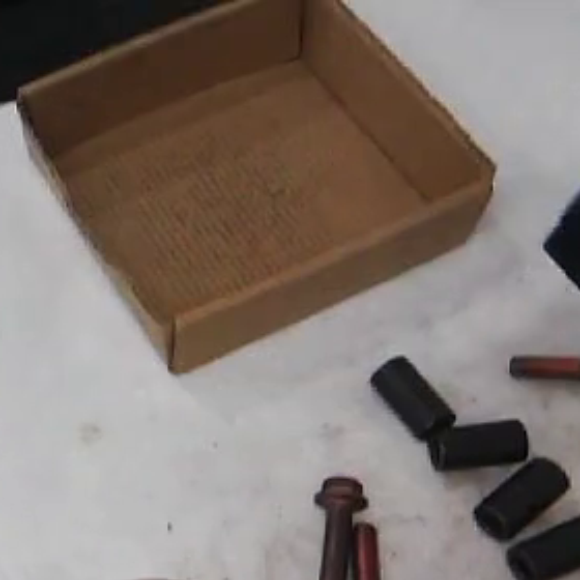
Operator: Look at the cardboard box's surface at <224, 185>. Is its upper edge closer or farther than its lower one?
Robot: Farther.
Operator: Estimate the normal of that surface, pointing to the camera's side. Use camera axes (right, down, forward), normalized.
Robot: x=0.06, y=-0.64, z=-0.77
